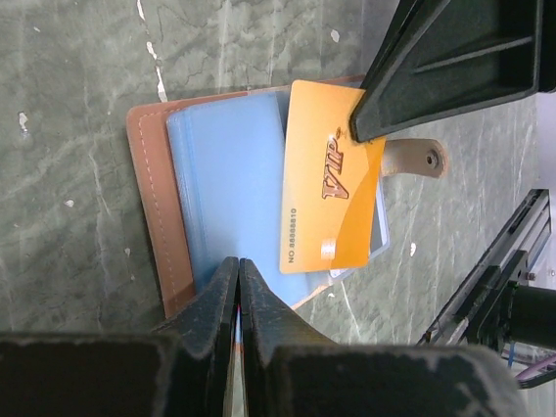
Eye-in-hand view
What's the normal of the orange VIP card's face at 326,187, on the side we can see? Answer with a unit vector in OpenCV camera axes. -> (0.51, 0.13, -0.85)
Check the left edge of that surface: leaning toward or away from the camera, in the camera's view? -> Toward
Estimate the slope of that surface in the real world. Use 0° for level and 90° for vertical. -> 18 degrees
